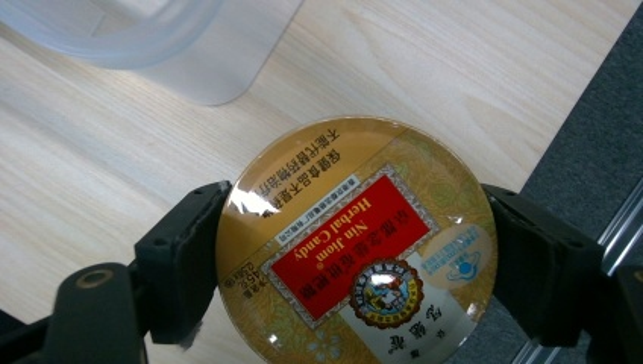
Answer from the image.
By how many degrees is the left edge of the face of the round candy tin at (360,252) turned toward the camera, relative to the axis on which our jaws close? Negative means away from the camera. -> 0
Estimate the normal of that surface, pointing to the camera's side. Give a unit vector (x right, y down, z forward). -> x=0.00, y=0.05, z=-1.00
